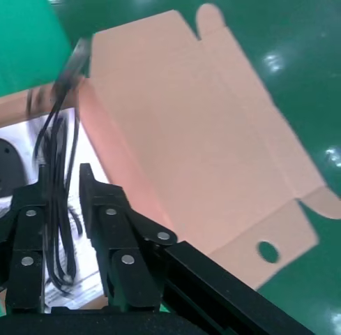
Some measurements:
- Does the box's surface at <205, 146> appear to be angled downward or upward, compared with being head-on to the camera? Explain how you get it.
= Normal (right, down, forward): (0.57, -0.30, -0.76)
Result: up
